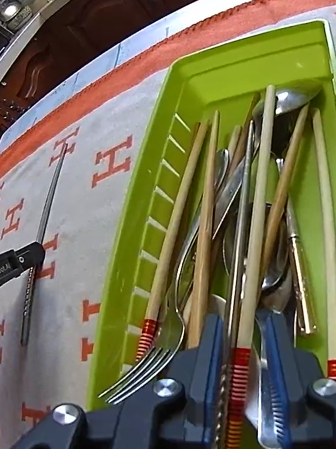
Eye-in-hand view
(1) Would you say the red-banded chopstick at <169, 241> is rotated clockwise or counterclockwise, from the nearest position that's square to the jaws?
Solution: Clockwise.
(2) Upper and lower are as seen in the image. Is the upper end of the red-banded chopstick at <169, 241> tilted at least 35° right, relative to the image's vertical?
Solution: No.
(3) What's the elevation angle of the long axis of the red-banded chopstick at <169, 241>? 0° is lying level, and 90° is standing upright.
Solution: 5°.
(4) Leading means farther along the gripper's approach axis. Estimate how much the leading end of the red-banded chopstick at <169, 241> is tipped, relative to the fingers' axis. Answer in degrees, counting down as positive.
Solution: -47
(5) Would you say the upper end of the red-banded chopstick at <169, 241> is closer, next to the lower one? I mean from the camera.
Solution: No.
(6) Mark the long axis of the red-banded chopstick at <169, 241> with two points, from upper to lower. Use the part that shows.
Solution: <204, 122> and <142, 362>
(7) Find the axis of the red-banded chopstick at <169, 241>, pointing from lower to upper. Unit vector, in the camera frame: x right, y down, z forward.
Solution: (0.24, -0.86, 0.46)
